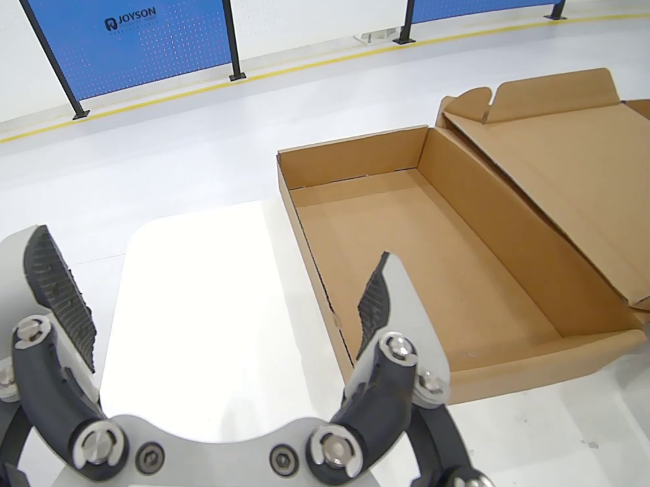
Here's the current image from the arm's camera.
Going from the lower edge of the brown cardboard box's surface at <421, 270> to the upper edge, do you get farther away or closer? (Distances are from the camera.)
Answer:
farther away
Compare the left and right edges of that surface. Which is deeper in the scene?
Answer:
the right edge
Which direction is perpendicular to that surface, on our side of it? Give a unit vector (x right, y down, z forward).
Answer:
[0.08, -0.67, -0.74]
